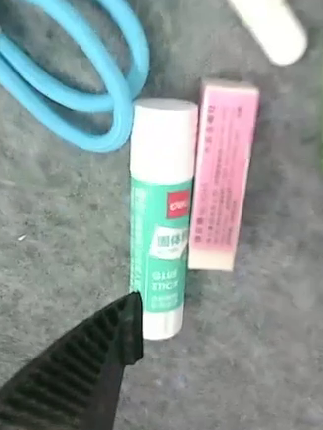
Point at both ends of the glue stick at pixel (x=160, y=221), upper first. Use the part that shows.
(x=164, y=99) and (x=155, y=340)

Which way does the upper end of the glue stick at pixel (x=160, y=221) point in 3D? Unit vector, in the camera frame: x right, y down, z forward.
[0.03, -0.94, -0.33]

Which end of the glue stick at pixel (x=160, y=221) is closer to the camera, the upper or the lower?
The upper end

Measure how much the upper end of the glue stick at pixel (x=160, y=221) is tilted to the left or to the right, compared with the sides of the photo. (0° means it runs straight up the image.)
2° to the right

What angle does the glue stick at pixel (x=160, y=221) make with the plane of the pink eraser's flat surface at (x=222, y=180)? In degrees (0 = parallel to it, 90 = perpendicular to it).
2°

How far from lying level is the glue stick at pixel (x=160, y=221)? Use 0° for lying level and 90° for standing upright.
4°

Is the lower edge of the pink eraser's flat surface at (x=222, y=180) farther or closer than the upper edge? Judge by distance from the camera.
Farther

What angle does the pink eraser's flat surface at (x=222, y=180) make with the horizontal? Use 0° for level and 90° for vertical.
4°

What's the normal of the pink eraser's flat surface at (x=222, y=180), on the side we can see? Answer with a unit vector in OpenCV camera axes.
[-0.03, 0.36, -0.93]

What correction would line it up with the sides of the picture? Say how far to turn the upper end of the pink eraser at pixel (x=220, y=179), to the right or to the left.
Turn it 7° to the left

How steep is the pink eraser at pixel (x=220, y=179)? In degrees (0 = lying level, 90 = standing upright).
2°

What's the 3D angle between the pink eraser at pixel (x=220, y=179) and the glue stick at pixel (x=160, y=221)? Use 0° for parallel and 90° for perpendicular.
3°

